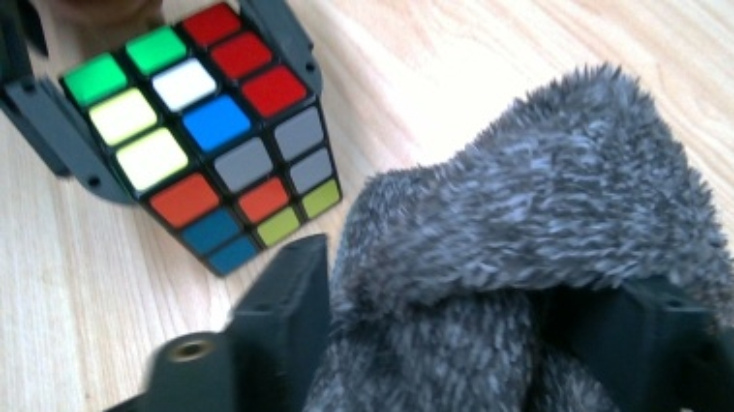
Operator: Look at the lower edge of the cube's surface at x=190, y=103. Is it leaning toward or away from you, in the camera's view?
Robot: Toward.
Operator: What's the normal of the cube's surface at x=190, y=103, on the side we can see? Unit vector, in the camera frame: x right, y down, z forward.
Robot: x=0.02, y=-0.39, z=-0.92
